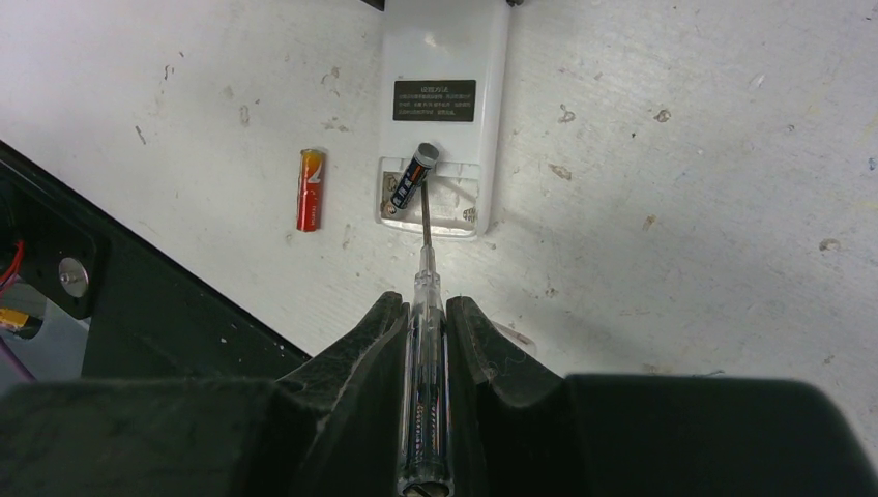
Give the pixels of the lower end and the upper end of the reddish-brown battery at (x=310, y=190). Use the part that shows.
(x=307, y=231) and (x=313, y=149)

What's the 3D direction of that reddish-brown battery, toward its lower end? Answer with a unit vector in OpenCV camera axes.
[-0.14, 0.97, 0.20]

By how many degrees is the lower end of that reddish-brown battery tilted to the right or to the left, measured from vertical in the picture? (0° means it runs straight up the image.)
to the left by 5 deg

